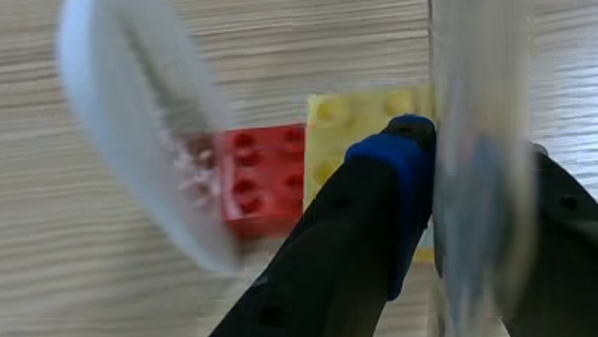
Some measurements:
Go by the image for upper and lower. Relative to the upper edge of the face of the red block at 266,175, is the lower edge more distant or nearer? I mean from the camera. nearer
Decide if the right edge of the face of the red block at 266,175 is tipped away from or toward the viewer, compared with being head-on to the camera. toward
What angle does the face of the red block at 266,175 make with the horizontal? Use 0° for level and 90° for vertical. 6 degrees
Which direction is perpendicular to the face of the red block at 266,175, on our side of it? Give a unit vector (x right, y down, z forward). x=-0.31, y=-0.24, z=-0.92
